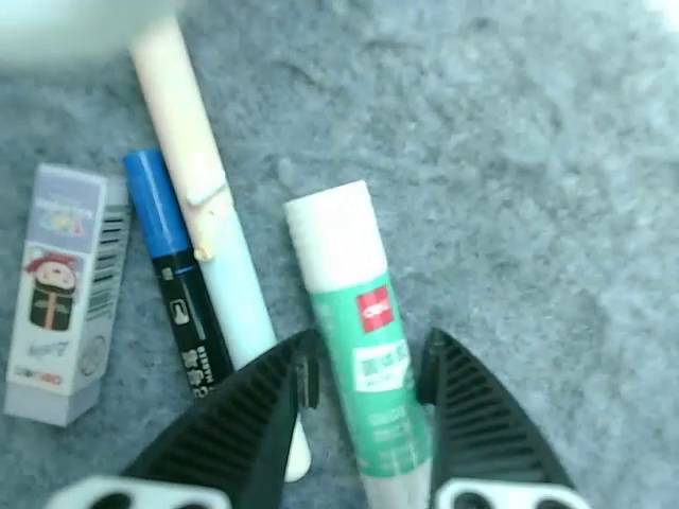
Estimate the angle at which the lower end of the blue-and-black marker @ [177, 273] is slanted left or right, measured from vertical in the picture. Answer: Right by 17°
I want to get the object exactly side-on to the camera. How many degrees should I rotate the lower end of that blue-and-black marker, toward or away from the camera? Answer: Turn it toward the camera by 2°
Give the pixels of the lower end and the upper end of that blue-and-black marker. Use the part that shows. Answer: [213, 392] and [139, 151]
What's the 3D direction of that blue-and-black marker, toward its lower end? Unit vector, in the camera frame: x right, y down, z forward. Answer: [0.26, 0.96, 0.09]
